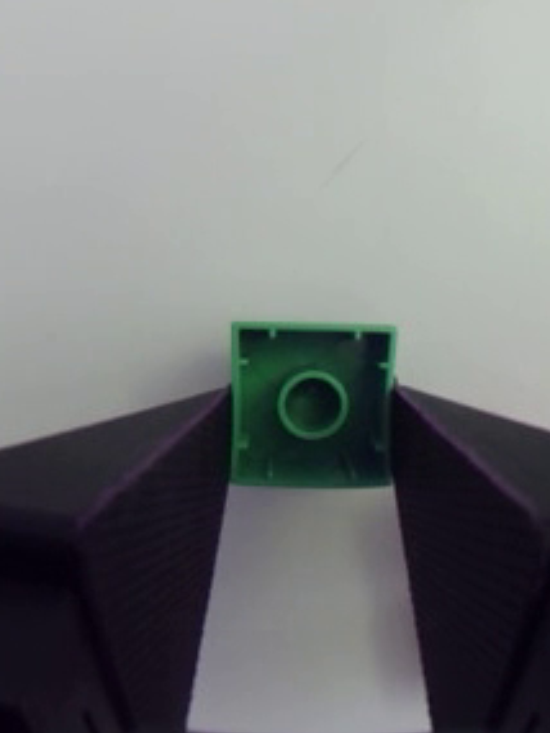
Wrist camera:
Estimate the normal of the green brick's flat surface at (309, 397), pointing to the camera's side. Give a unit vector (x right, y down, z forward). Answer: [-0.07, 0.11, -0.99]
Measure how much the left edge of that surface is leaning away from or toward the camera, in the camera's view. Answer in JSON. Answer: {"direction": "away", "degrees": 1}
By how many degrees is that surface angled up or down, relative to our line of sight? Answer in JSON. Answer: {"direction": "down", "degrees": 9}
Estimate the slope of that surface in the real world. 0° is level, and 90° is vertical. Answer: 2 degrees.
